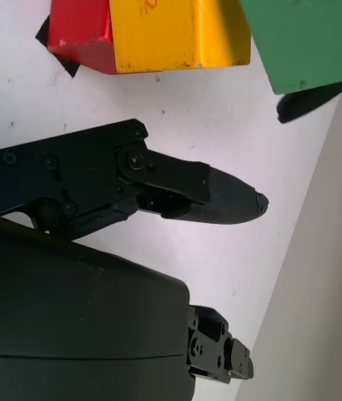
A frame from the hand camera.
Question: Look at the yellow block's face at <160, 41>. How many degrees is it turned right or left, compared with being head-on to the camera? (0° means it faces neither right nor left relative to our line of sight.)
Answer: 39 deg left

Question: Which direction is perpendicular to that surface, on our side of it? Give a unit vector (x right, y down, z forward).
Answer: [-0.61, 0.33, -0.72]

